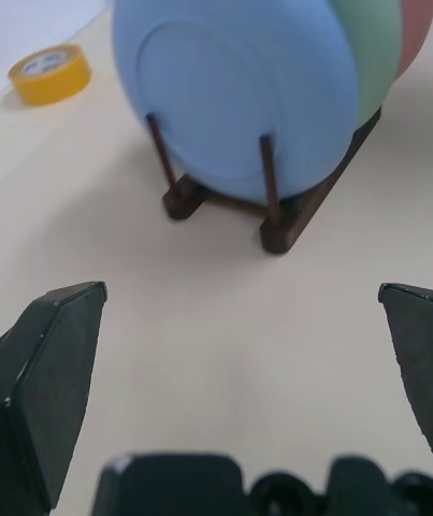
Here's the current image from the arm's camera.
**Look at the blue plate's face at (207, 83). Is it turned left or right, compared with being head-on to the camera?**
left

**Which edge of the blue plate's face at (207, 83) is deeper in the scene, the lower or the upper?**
lower

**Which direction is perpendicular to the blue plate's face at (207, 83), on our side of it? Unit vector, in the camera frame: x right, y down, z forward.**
[-0.53, 0.70, -0.49]

